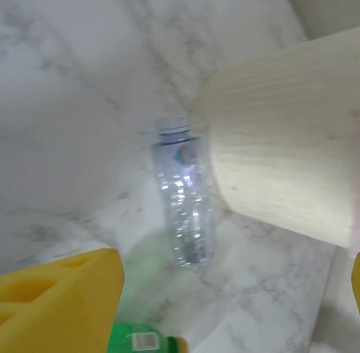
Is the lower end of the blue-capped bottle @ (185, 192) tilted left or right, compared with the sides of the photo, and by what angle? 9 degrees right.
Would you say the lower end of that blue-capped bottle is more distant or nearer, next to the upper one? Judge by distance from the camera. More distant.
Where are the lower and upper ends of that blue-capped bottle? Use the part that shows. (197, 269) and (174, 116)
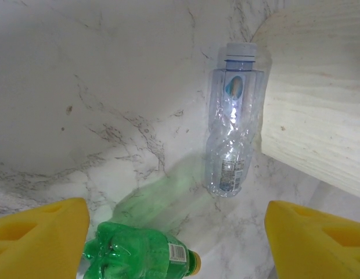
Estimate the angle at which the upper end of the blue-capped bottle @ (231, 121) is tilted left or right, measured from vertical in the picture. 8 degrees right.
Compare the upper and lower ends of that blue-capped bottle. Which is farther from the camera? The lower end.
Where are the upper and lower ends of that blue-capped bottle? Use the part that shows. (243, 42) and (220, 196)
